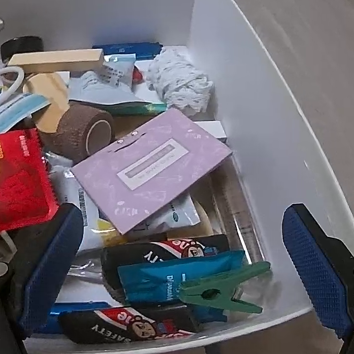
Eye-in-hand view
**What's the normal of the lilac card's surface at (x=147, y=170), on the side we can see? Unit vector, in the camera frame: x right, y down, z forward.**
[-0.03, -0.59, -0.80]

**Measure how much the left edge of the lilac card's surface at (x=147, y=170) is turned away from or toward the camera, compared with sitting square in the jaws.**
1 degree away from the camera

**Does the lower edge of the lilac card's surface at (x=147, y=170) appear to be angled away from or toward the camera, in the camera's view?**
Toward the camera

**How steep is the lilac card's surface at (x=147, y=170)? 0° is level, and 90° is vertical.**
10 degrees

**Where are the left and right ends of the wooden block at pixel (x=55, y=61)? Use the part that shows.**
(x=8, y=63) and (x=103, y=60)

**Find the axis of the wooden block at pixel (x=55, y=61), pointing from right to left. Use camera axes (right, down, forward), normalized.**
[-1.00, -0.02, 0.00]

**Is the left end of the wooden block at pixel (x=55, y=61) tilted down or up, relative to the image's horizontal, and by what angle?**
2 degrees down

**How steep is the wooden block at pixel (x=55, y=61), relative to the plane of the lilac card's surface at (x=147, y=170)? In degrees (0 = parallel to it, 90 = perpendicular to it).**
3 degrees

